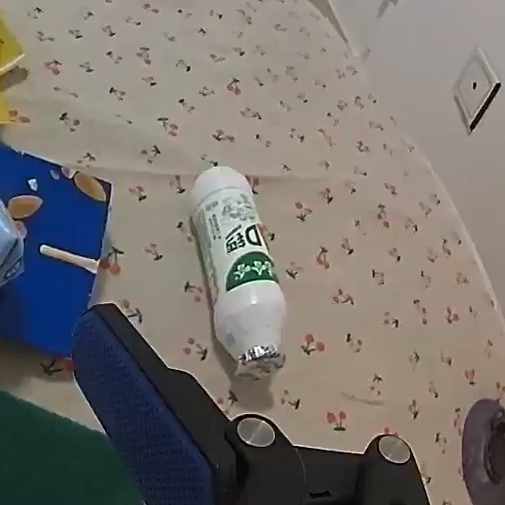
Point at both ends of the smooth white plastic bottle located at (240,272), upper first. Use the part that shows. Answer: (213,167) and (259,378)
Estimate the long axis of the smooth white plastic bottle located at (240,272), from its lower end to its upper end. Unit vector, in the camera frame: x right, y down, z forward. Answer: (-0.25, -0.82, 0.52)
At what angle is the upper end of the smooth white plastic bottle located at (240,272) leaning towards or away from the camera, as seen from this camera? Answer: away from the camera by 31 deg
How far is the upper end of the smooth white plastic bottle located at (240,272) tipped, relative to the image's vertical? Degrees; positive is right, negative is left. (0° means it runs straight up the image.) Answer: -12
